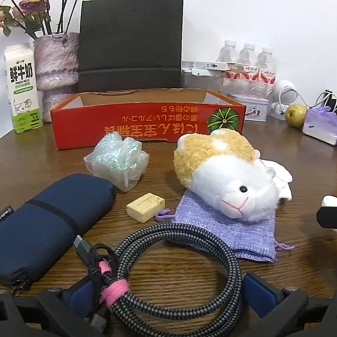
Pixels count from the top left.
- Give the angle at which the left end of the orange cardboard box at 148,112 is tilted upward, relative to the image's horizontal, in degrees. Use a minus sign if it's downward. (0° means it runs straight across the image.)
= -4
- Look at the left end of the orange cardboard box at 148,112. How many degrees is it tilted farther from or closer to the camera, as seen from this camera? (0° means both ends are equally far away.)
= Closer by 8 deg
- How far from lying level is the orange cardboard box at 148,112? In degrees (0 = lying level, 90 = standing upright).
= 1 deg
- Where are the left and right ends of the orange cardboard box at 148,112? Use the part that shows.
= 52,124 and 245,111
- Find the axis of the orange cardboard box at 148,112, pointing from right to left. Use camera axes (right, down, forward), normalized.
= (-0.98, 0.09, -0.18)
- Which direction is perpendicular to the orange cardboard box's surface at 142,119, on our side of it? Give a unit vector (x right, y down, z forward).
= (0.14, 0.47, -0.87)
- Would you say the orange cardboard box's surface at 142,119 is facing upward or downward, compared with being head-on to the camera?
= Down
